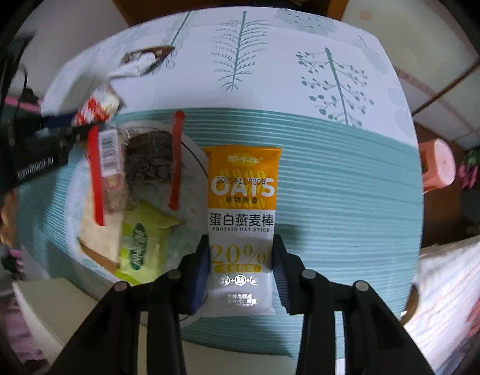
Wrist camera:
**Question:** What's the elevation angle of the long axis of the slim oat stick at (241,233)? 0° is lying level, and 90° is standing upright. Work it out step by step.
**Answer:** Ends: lower (236,319); upper (245,145)
Axis, upper to lower (right, down, forward): [-0.05, 0.99, -0.10]
Up: [-0.06, -0.12, -0.99]
Result: 1°

